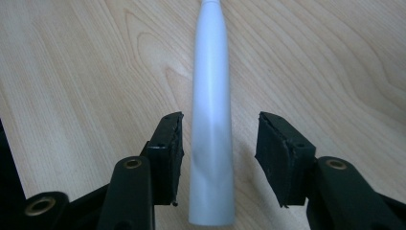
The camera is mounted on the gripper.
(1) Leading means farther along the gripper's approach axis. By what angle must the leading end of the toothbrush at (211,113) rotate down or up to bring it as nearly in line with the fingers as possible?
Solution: Turn it 55 deg down.
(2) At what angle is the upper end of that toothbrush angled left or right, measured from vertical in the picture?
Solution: 0 deg.
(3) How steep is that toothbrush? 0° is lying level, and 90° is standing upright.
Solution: 1 deg.
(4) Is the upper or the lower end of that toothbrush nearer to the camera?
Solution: The lower end.
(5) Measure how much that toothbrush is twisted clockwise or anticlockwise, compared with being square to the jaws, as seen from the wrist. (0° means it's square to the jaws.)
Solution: 1 deg clockwise.
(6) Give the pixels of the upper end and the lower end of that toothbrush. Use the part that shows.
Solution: (212,0) and (211,225)
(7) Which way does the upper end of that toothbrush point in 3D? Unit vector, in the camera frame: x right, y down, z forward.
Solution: [0.02, -0.96, 0.29]
